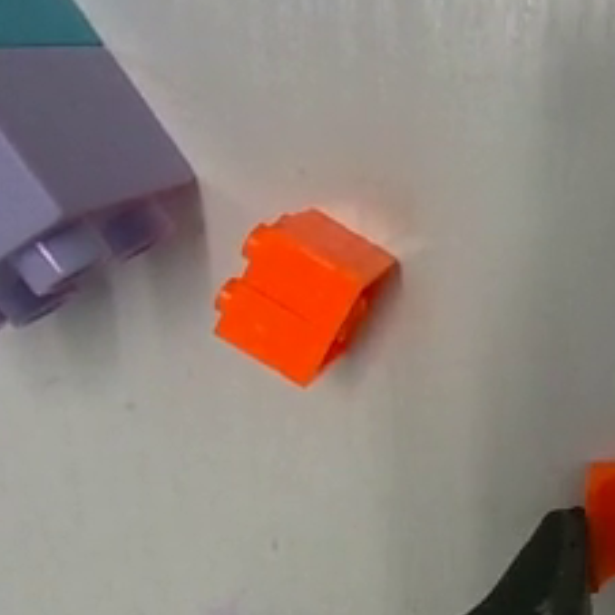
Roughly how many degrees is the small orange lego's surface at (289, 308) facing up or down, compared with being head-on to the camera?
down by 9°
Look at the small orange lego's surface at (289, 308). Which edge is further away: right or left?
the left edge
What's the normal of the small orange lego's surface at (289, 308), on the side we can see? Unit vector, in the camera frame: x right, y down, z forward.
[-0.34, 0.15, -0.93]
